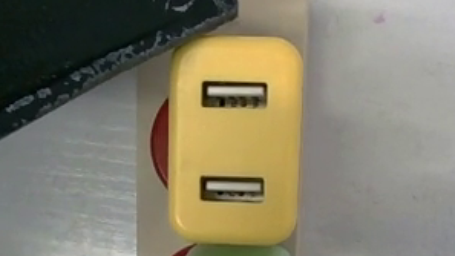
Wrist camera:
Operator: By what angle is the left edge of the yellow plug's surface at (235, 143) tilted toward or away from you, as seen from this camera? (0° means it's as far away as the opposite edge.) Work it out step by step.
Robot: Normal (right, down, forward): [-0.10, 0.01, -0.99]
Result: away by 5°
